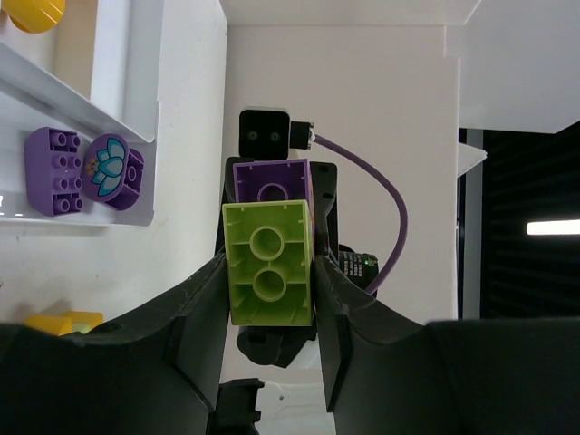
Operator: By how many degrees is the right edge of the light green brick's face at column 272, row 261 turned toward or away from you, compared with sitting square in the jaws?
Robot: Toward by 5°.
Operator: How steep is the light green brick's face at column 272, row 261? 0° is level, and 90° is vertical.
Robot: 88°.
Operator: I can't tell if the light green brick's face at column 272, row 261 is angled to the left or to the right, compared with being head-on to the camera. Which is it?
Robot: Left.
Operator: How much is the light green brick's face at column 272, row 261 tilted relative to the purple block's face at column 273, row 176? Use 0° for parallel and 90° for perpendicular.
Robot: 14°.
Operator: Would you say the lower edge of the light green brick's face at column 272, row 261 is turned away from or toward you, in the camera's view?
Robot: Away.
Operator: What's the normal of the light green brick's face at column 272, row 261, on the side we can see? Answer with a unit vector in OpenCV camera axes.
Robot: [-0.09, 0.07, -0.99]
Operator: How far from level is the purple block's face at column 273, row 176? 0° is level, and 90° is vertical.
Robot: 86°.
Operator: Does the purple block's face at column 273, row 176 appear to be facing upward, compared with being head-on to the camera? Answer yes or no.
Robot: No.
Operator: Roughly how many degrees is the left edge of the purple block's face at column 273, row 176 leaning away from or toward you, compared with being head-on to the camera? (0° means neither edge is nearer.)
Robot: Away by 11°.
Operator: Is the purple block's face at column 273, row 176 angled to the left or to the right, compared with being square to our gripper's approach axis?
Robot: Left.
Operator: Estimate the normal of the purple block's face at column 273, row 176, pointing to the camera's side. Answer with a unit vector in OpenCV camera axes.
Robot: [-0.14, 0.31, -0.94]
